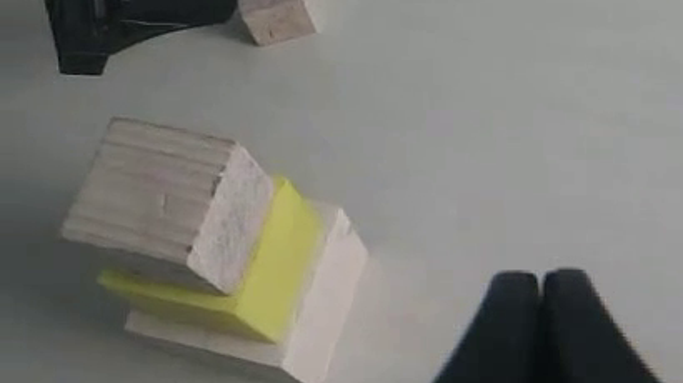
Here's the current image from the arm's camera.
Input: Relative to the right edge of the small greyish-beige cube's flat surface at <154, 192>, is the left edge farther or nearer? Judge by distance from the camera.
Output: Farther.
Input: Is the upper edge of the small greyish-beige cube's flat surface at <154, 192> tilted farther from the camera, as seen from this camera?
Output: Yes.
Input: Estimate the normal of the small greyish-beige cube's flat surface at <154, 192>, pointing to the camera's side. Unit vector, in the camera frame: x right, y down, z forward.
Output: x=-0.22, y=-0.34, z=-0.91
